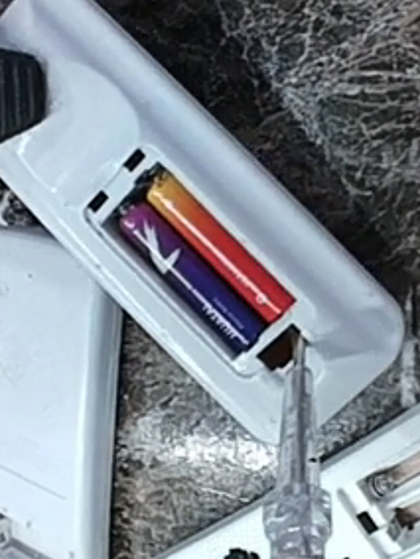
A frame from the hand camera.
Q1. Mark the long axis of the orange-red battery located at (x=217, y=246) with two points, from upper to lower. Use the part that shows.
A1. (x=153, y=179) and (x=282, y=314)

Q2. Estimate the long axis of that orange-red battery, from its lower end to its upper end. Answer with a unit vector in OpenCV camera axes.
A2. x=-0.69, y=-0.72, z=0.03

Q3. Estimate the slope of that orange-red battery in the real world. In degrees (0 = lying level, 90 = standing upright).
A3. 15°.

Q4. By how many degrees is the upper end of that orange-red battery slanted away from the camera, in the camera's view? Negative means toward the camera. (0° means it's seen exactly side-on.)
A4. 3

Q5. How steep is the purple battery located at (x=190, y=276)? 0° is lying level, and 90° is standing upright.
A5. 14°.

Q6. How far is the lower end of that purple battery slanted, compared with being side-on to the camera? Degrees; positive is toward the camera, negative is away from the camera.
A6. 4

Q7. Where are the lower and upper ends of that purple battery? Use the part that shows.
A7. (x=252, y=344) and (x=128, y=208)

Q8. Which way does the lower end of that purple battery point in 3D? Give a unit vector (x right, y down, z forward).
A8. x=0.67, y=0.74, z=-0.04

